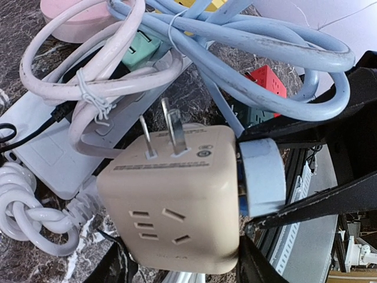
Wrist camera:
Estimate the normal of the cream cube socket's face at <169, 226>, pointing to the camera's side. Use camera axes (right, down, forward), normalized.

(-0.16, 0.37, -0.91)

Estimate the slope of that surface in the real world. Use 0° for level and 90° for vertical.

58°

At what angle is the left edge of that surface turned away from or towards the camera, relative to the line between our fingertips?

Away by 10°

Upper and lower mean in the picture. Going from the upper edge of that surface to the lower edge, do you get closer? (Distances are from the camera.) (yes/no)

No

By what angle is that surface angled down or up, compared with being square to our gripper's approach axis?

Up by 2°

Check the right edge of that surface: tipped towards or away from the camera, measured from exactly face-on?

Towards

